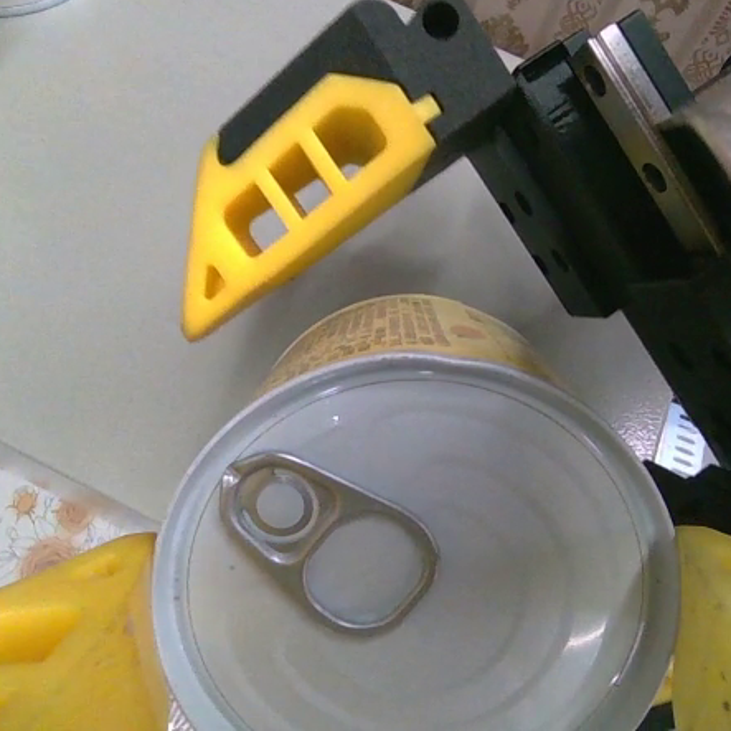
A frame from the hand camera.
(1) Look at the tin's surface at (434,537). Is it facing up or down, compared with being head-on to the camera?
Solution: down
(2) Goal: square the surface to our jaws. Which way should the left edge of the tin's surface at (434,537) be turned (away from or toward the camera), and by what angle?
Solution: turn it away from the camera by 1°
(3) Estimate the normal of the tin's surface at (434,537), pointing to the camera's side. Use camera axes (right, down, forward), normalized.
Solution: x=-0.06, y=0.10, z=-0.99
